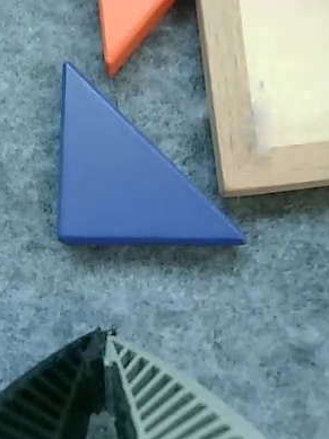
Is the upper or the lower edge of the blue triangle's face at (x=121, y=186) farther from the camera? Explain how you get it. Normal (right, down, forward): x=0.01, y=-0.18, z=-0.98
Result: The upper edge.
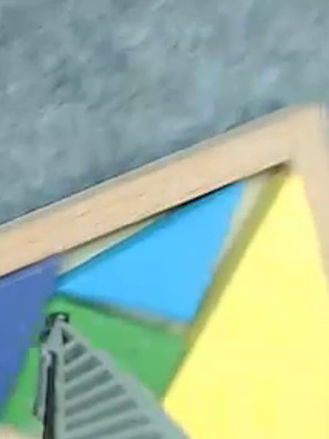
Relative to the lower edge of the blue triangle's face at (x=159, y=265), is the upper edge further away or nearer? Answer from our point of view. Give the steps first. Normal (right, down, forward): x=0.30, y=0.17, z=-0.94
Result: Nearer.
